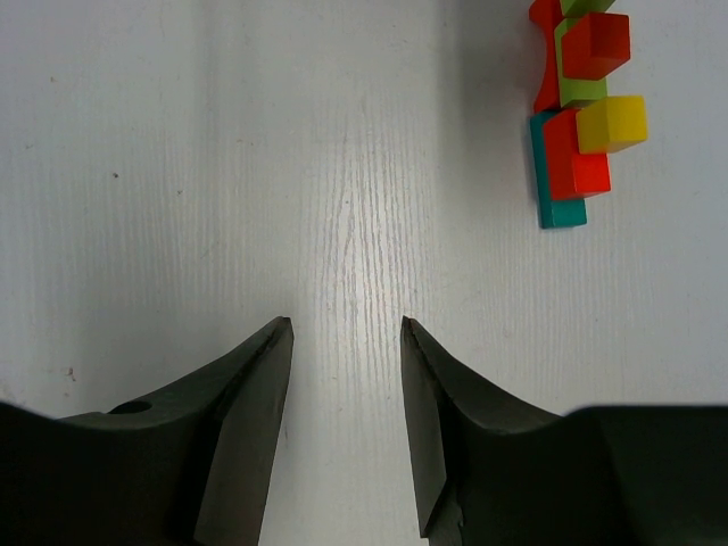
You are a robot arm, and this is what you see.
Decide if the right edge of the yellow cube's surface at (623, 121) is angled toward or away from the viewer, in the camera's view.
Away from the viewer
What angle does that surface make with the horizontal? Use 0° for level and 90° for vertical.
2°
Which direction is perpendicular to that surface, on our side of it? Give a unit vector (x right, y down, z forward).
[0.16, -0.05, -0.99]
